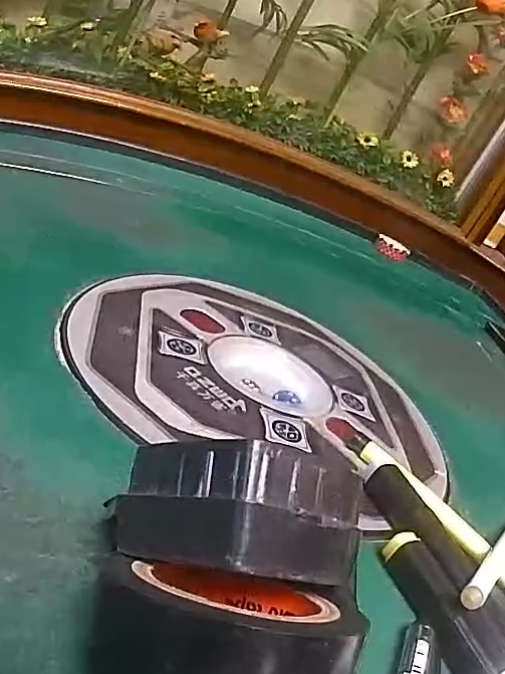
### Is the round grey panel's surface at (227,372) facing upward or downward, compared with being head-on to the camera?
upward

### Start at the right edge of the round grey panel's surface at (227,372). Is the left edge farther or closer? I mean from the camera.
closer

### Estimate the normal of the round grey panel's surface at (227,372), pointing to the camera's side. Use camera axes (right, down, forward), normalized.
[0.41, -0.83, -0.39]

